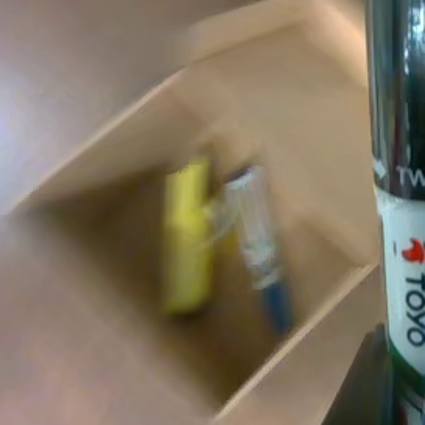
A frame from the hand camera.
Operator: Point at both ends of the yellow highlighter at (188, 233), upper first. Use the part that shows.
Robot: (189, 155) and (187, 313)
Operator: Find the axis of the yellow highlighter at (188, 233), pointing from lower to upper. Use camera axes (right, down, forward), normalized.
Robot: (-0.01, -0.99, 0.15)
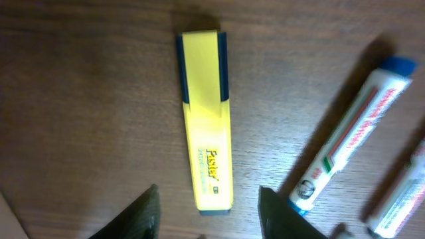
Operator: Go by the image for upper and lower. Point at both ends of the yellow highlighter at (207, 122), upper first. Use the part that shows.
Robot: (199, 31) and (215, 214)
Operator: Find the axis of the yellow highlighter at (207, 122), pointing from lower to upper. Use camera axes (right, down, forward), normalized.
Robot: (-0.06, -0.89, -0.45)
